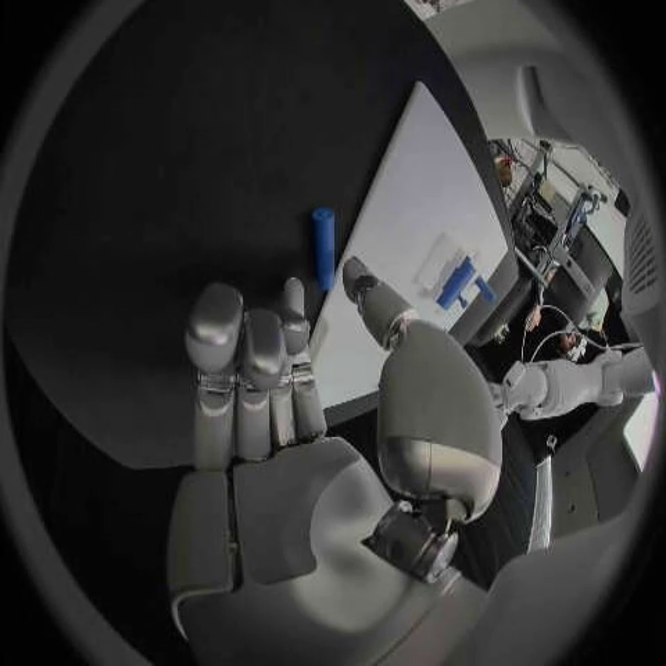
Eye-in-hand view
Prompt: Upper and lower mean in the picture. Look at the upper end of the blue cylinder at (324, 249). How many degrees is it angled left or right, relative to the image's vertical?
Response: left by 1 deg

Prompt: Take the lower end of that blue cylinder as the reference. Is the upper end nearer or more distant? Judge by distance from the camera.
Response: nearer

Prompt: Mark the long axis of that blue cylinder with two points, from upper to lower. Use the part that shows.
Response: (324, 208) and (325, 290)

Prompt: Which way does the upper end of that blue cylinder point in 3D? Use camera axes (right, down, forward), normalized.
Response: x=0.02, y=-0.58, z=-0.82

